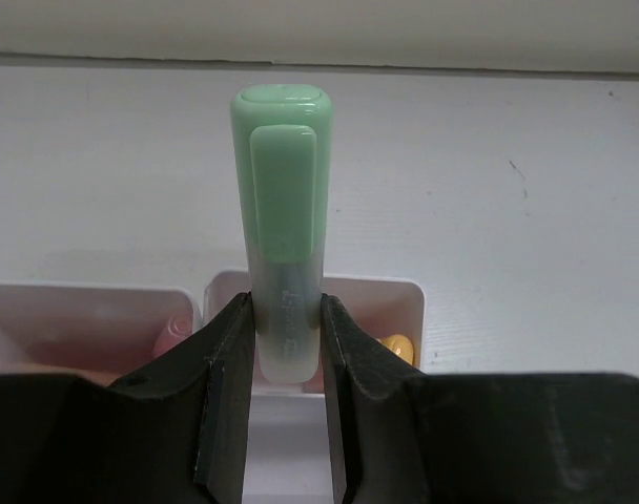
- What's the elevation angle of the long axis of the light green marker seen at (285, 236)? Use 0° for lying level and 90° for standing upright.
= 68°.
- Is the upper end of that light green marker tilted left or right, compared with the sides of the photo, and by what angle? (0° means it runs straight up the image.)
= Left by 1°.
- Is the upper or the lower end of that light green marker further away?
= Lower.
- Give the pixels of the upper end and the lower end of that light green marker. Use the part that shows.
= (283, 85) and (286, 383)
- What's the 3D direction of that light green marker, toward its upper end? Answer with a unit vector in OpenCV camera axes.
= (0.05, -0.73, -0.68)
